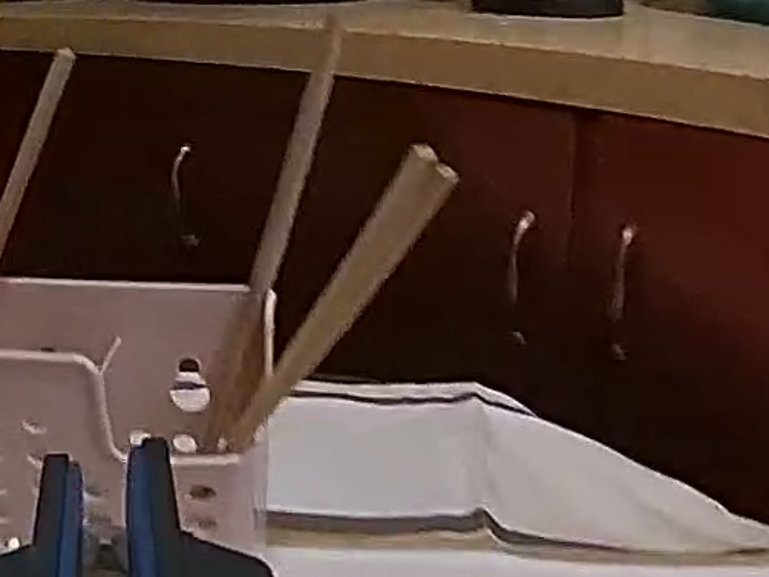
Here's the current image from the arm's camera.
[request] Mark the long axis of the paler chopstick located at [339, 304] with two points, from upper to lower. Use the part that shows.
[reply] [444, 158] and [230, 447]
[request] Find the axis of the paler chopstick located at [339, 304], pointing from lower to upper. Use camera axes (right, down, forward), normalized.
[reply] [0.51, -0.65, -0.56]
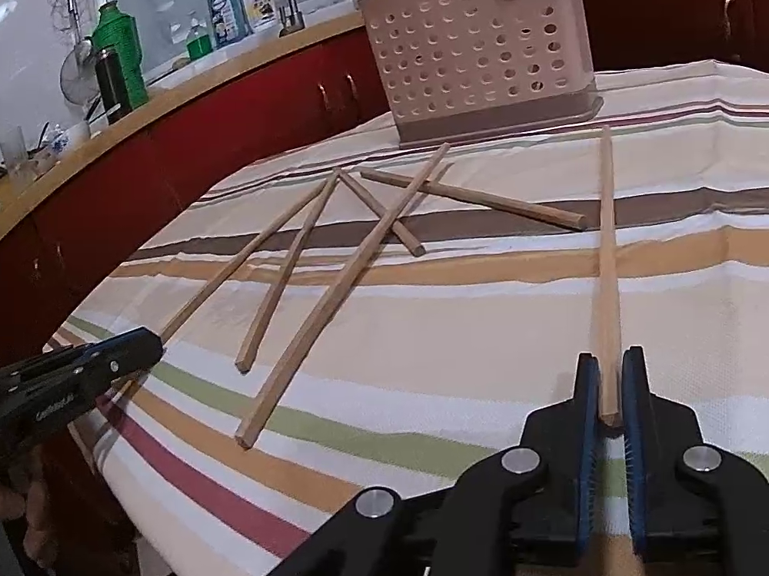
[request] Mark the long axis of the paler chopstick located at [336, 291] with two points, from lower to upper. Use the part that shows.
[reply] [243, 447] and [449, 145]
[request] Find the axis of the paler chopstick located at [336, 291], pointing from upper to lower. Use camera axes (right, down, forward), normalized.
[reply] [-0.40, 0.62, -0.67]
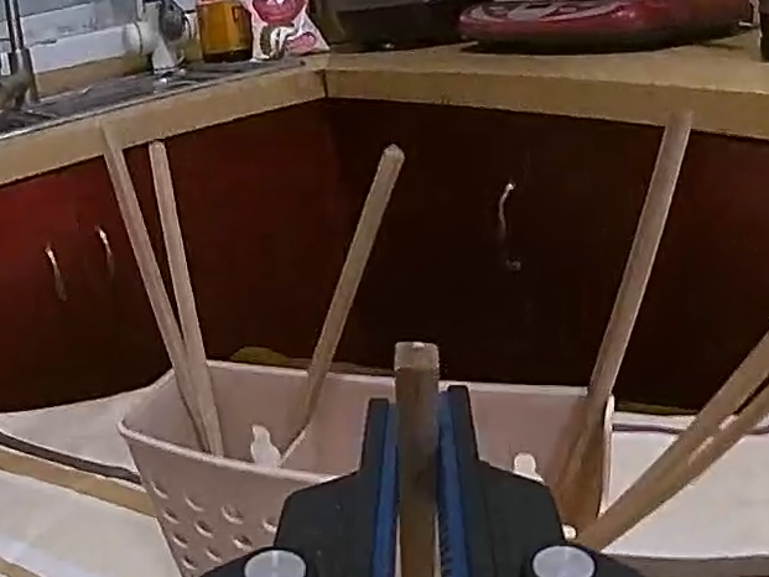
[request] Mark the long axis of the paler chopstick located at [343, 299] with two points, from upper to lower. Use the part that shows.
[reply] [397, 146] and [291, 452]
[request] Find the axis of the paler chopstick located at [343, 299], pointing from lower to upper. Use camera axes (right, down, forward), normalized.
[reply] [0.32, -0.85, -0.43]
